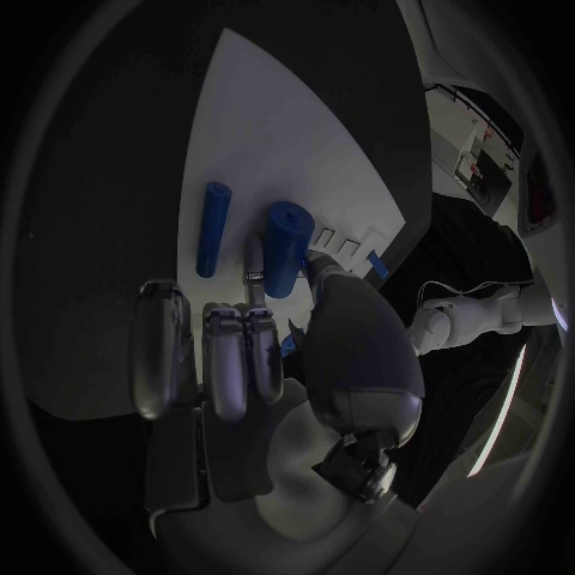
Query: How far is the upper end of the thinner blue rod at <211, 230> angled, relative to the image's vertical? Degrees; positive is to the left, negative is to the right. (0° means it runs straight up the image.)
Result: -10
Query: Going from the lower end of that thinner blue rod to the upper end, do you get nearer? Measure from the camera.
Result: yes
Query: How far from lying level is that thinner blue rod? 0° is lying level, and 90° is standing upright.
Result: 1 degree
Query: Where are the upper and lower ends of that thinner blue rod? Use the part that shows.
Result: <221, 183> and <204, 277>
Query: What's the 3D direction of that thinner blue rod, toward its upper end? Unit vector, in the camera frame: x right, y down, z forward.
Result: (0.45, -0.66, -0.60)
